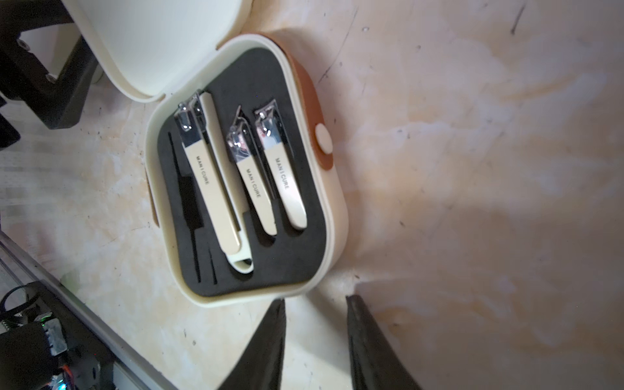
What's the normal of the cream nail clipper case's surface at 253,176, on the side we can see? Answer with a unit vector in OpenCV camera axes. [-0.40, 0.11, -0.91]
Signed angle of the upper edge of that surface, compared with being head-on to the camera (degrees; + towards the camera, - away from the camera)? 3
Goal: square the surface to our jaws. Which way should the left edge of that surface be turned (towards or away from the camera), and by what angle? Turn it towards the camera by 23 deg
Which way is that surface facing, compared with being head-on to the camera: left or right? Left
